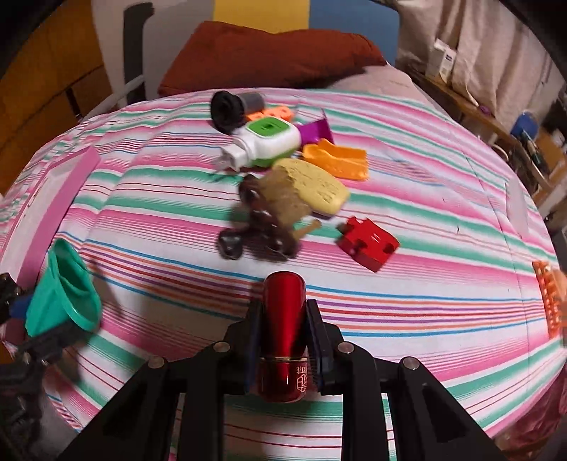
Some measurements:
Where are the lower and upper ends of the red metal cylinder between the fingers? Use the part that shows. column 282, row 402 and column 284, row 271
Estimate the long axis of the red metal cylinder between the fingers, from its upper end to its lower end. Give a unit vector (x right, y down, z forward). x=-0.01, y=0.84, z=-0.54
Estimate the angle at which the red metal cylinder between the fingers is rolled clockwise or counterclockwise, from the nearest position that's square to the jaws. CW by 1°
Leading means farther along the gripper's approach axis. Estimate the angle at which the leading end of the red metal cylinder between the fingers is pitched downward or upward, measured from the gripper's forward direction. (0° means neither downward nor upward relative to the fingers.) Up by 47°
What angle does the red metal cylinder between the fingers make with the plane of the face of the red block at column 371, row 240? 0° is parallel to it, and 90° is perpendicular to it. 2°
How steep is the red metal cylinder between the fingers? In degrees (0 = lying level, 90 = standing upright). 1°
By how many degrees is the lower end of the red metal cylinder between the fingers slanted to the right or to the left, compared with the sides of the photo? Left by 1°
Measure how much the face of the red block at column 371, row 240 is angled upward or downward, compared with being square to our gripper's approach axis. Up by 45°
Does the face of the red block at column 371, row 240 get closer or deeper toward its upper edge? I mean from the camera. Deeper
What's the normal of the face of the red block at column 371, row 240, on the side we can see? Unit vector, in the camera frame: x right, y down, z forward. x=0.04, y=-0.57, z=-0.82
